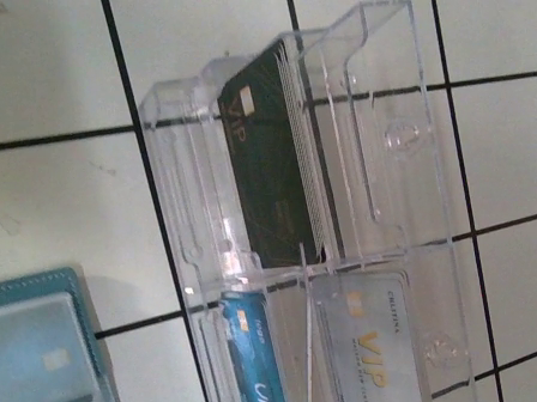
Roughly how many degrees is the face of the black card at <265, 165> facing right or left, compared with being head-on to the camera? left by 54 degrees
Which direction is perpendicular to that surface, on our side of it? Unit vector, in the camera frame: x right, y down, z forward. x=-0.80, y=0.15, z=-0.58
